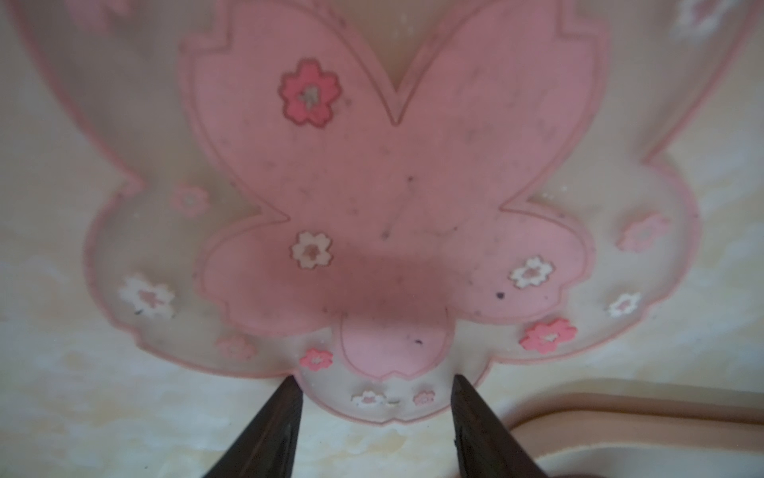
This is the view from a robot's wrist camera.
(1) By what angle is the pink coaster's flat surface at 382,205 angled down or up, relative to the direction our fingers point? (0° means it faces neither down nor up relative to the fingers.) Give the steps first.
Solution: Normal (right, down, forward): (0.05, 0.54, -0.84)
Fingers: (-0.02, -0.47, 0.89)
Result: down by 5 degrees
